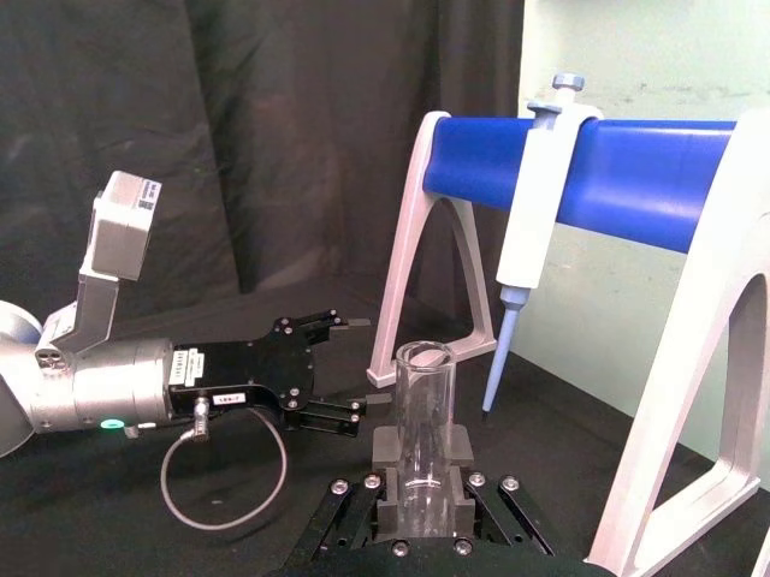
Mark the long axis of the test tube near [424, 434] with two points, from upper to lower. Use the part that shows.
[422, 342] and [425, 537]

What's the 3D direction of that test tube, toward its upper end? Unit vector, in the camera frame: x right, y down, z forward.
(-0.03, -0.98, -0.20)

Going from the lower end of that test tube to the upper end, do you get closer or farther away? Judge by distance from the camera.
Closer

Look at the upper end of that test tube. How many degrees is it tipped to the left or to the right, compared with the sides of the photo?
To the left by 1°

